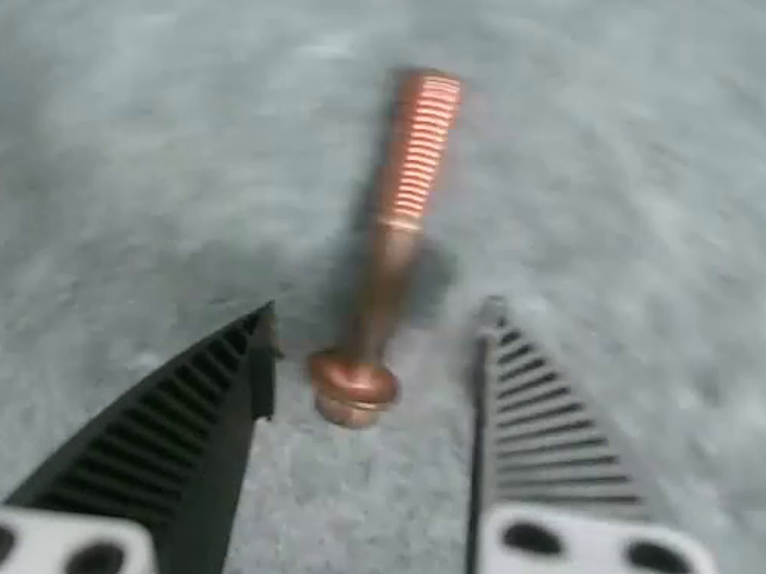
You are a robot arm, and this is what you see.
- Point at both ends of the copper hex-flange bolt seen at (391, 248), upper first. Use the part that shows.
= (436, 71) and (346, 426)
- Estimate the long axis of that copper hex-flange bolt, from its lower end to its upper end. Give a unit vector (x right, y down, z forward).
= (0.23, -0.88, -0.42)
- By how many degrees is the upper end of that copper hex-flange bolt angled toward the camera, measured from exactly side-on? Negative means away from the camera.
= 23
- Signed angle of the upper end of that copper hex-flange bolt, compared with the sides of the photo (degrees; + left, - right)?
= -14
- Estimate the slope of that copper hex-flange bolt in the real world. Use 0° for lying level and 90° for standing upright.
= 2 degrees.
